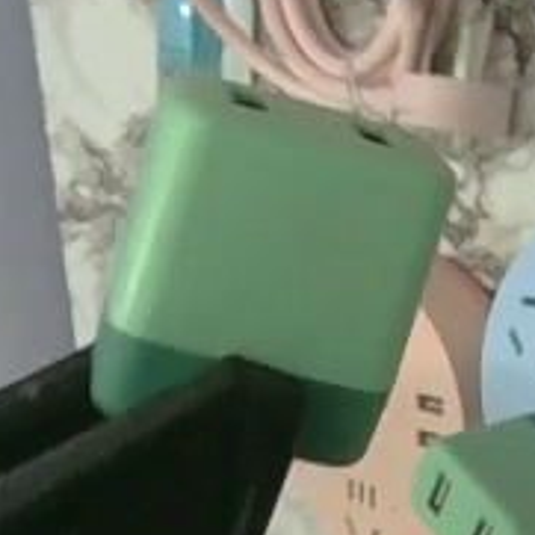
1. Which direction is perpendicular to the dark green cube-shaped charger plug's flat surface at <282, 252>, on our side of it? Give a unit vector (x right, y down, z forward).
(0.12, 0.17, -0.98)
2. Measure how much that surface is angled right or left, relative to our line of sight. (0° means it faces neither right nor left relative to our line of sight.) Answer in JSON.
{"direction": "right", "degrees": 8}
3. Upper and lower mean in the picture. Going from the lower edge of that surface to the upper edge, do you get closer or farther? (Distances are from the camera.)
Closer
